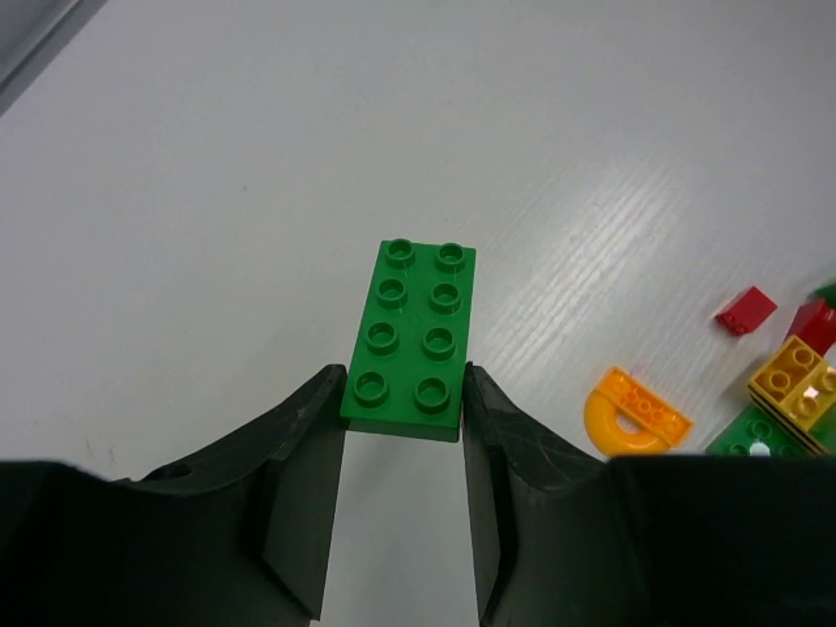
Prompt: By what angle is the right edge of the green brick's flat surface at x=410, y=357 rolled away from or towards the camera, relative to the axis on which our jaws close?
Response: 1° away

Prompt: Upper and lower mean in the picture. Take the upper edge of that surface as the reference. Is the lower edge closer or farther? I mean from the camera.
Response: closer

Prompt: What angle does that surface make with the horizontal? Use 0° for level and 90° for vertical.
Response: 25°

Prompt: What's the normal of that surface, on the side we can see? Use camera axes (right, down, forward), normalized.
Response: (0.00, -0.58, -0.81)

